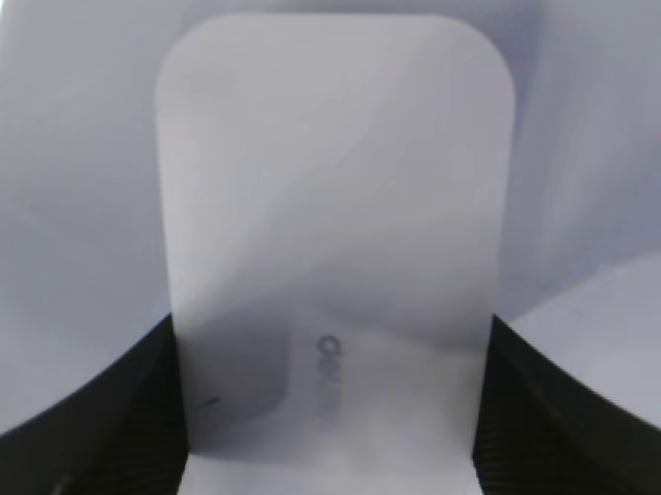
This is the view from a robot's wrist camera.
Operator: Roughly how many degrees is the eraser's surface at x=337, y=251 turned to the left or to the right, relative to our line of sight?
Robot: left by 1°
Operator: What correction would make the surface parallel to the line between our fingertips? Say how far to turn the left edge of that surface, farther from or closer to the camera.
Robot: turn it closer to the camera by 3°
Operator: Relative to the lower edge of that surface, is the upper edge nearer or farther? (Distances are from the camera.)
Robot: nearer
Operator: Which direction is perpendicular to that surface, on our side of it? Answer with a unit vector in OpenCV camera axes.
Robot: x=-0.03, y=0.34, z=-0.94
